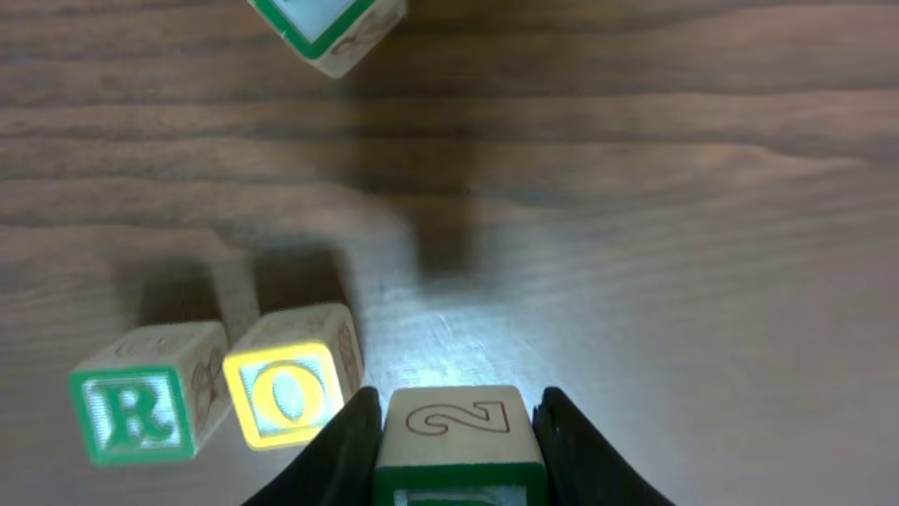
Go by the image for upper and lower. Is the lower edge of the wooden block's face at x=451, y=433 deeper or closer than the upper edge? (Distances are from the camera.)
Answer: closer
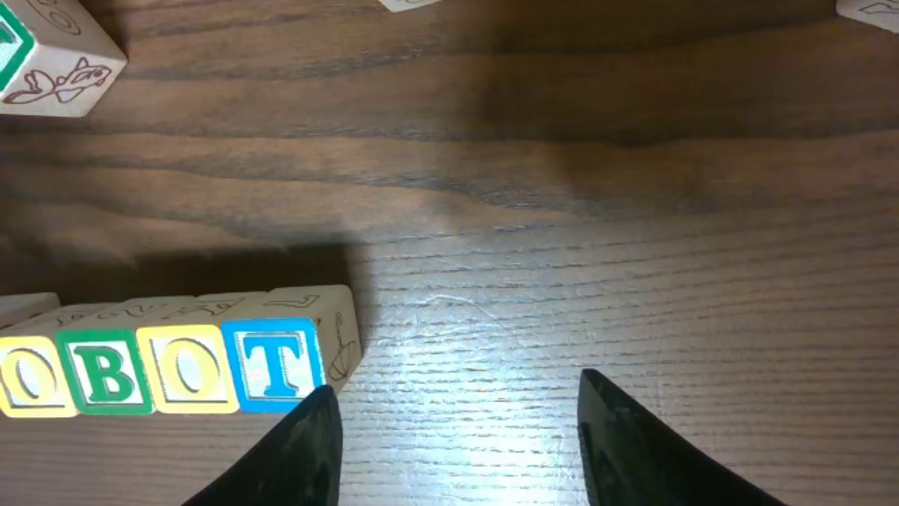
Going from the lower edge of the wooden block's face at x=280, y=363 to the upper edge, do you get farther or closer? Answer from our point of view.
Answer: closer
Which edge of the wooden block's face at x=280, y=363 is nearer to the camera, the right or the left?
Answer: right
